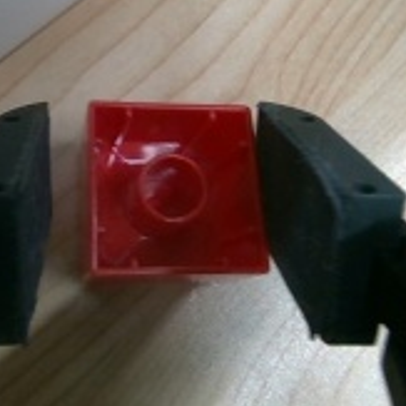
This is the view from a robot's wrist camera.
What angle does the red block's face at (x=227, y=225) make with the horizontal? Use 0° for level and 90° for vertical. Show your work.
Normal (right, down, forward): (0.34, -0.21, -0.92)
Up: (0.29, -0.22, -0.93)
Result: 3°

